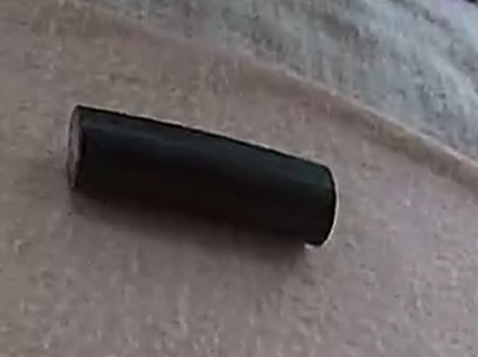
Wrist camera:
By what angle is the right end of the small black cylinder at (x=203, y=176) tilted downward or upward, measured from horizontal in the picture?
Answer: down by 13 deg
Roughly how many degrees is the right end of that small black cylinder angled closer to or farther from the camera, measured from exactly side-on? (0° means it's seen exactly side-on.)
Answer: farther by 16 deg
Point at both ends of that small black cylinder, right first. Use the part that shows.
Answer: (x=335, y=211) and (x=69, y=150)
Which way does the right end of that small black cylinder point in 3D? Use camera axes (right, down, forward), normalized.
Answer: x=0.94, y=0.15, z=0.31
